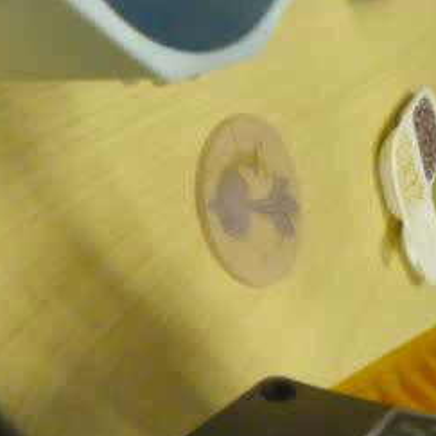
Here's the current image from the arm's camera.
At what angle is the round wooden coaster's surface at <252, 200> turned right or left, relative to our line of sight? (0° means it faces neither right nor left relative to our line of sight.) 54 degrees right
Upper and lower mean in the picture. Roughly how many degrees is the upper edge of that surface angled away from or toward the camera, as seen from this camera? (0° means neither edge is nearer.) 3 degrees away from the camera
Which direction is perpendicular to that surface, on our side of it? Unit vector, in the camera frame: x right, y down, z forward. (0.77, -0.01, -0.64)
